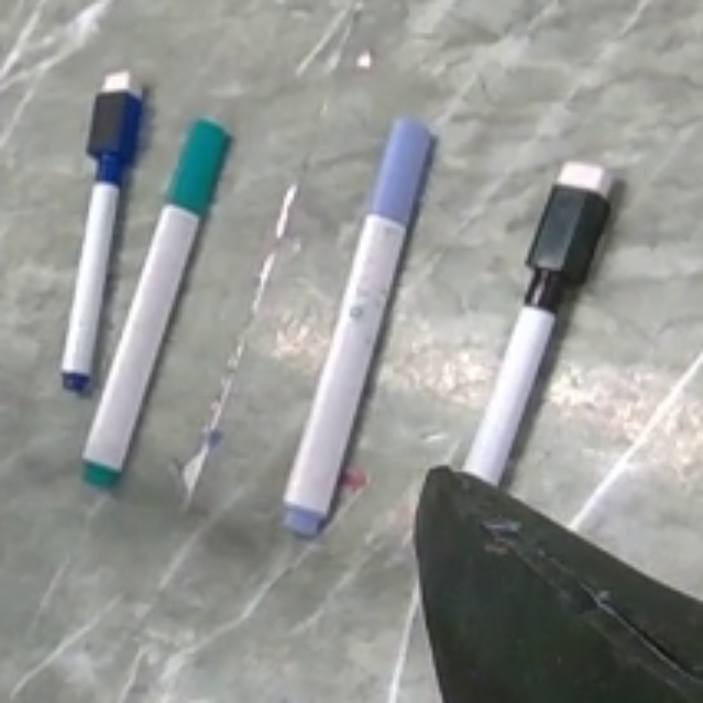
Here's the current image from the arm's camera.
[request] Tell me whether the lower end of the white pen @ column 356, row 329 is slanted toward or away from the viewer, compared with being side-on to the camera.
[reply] toward the viewer
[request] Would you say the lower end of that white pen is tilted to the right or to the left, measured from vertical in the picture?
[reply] to the left
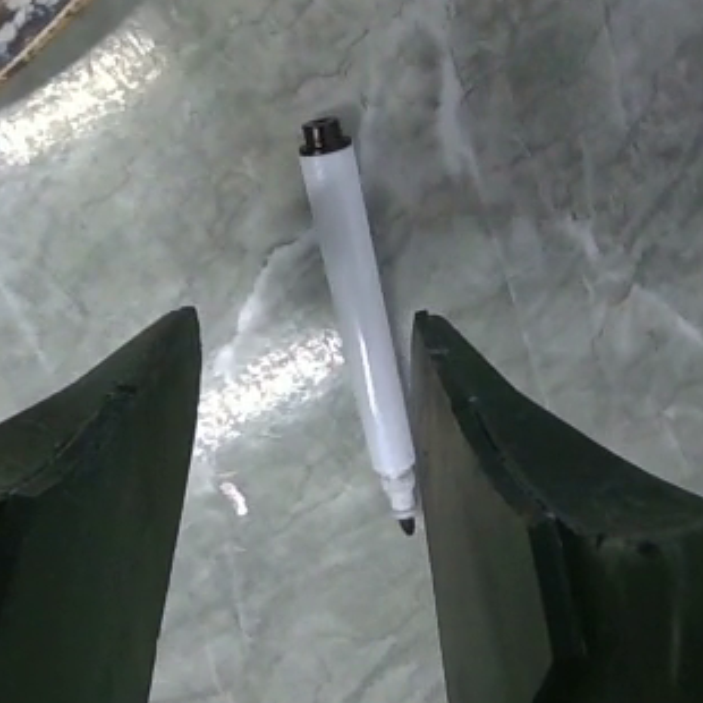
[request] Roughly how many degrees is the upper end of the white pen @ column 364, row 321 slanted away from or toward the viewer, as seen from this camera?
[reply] toward the viewer by 24 degrees
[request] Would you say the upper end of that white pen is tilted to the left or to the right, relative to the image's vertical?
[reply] to the left
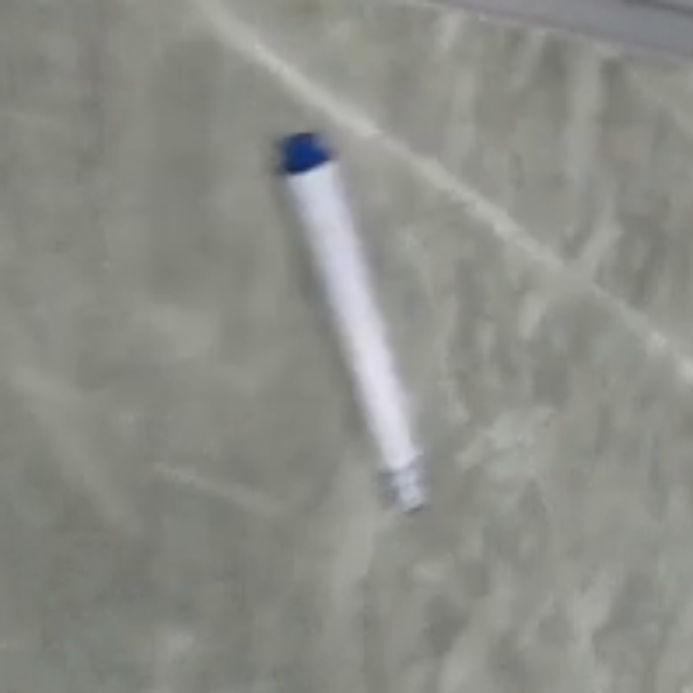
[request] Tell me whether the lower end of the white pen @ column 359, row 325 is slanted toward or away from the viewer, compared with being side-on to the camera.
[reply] away from the viewer
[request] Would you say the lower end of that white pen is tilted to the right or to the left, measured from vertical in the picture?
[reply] to the right
